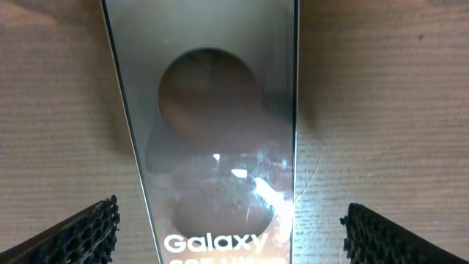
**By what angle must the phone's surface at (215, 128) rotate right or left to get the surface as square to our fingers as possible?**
turn it 1 deg left

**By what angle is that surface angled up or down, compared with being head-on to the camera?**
18 deg down

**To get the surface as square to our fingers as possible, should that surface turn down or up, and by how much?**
turn it 7 deg down

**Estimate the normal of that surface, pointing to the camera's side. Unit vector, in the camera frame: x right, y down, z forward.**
(0.01, 0.33, -0.94)

